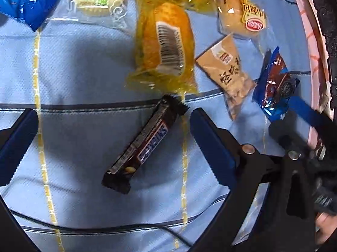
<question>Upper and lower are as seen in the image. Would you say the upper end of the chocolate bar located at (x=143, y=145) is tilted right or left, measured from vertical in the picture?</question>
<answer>Right</answer>
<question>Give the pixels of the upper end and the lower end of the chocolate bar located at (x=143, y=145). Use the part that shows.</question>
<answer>(x=176, y=98) and (x=107, y=188)</answer>
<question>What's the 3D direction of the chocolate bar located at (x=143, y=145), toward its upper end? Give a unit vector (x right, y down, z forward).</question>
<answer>(0.55, -0.82, 0.13)</answer>
